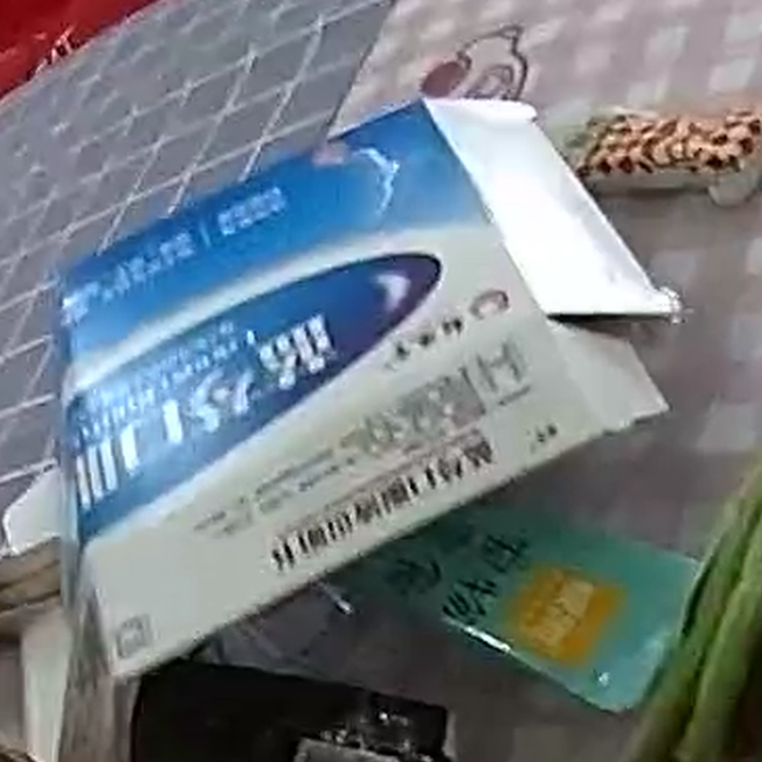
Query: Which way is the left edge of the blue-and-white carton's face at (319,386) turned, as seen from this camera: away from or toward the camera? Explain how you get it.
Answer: Normal (right, down, forward): x=-0.38, y=-0.61, z=-0.69
Result: away
